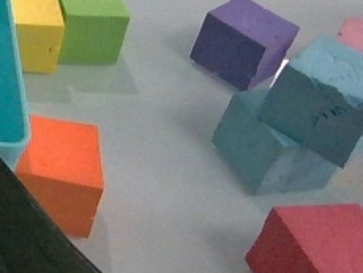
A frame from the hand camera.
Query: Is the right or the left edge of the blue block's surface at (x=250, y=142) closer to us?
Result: right
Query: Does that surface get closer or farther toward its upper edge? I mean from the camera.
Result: closer
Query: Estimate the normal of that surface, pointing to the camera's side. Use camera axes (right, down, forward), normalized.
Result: x=-0.83, y=0.12, z=-0.55
